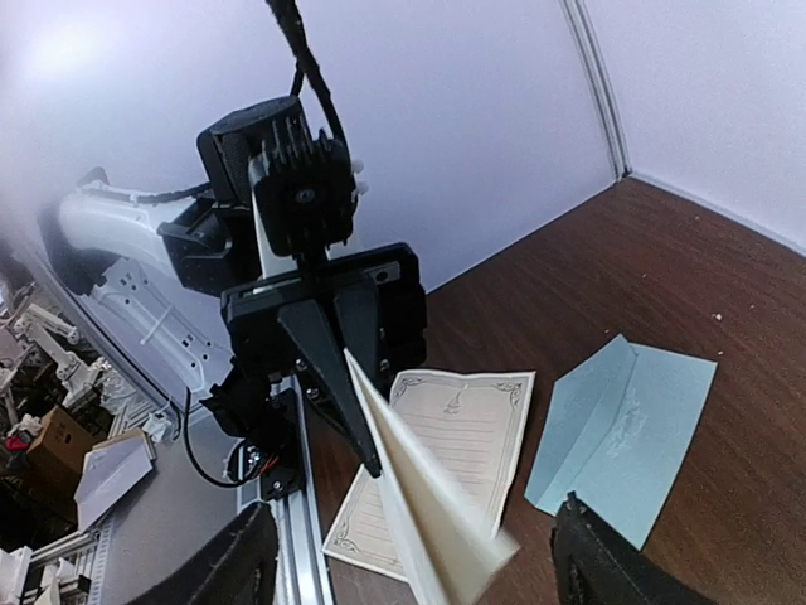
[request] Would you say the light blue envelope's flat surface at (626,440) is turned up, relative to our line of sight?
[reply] yep
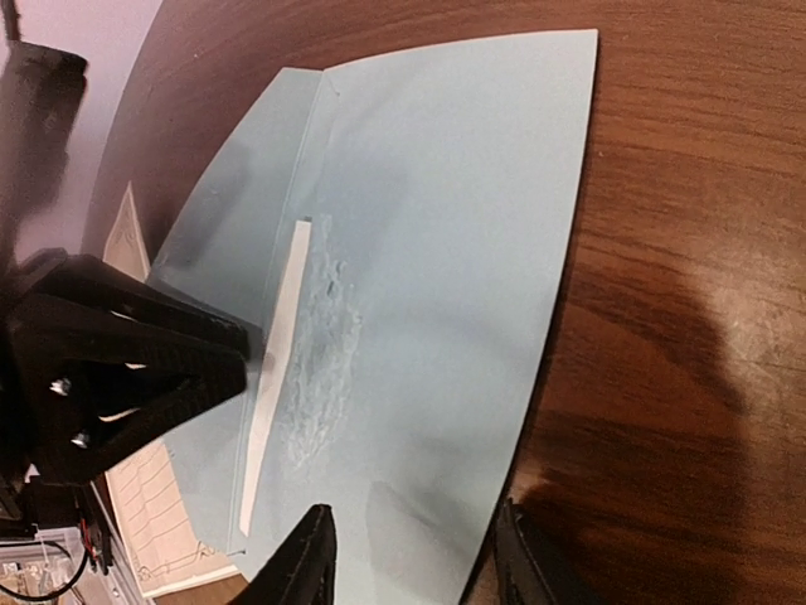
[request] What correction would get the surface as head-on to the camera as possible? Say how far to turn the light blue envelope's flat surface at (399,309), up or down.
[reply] turn it down by 6°
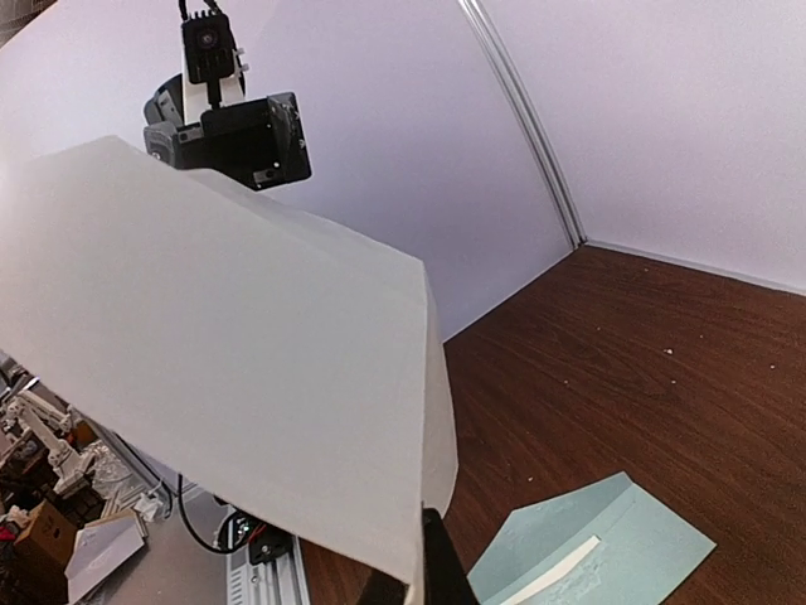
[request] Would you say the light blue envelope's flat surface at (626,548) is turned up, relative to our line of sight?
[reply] yep
